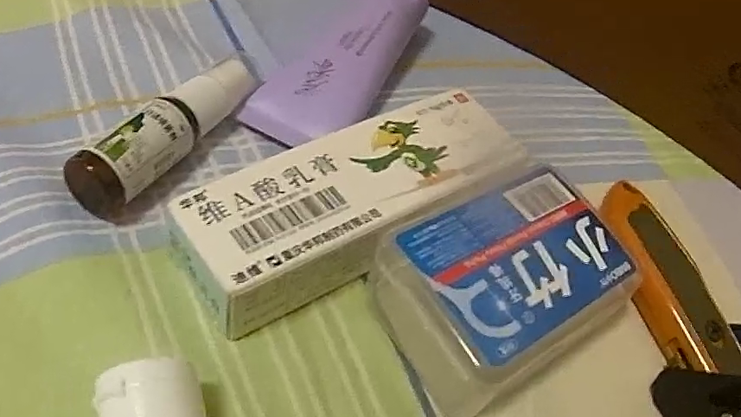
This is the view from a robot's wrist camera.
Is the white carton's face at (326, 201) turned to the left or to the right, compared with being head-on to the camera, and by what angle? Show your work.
Normal (right, down, forward): [0.19, -0.62, -0.76]
Result: 10° right
